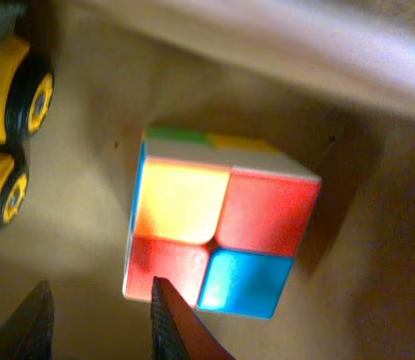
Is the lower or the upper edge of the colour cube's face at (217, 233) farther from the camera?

lower

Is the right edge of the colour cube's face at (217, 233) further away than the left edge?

yes

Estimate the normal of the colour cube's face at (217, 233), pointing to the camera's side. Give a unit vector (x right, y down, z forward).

(0.24, 0.31, -0.92)

